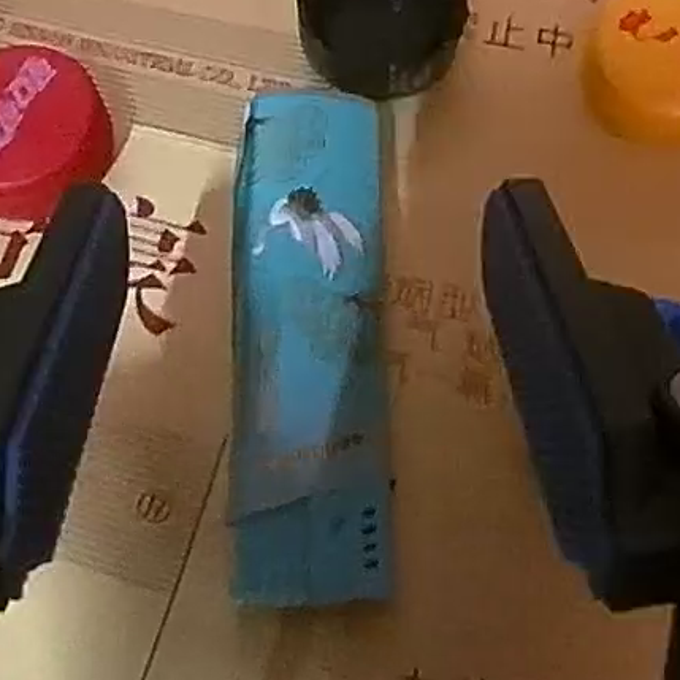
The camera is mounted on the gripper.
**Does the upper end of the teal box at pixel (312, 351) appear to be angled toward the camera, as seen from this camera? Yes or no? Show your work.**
Ends: upper (310, 92); lower (315, 606)
Axis, lower to upper (right, down, forward): (-0.02, -0.95, 0.31)
Result: No

